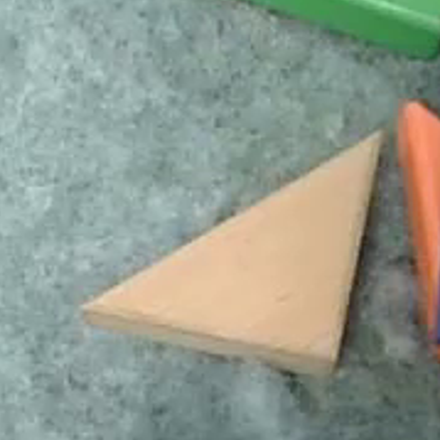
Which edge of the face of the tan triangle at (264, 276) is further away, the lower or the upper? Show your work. Normal (right, down, forward): (-0.06, -0.46, -0.89)
Result: upper
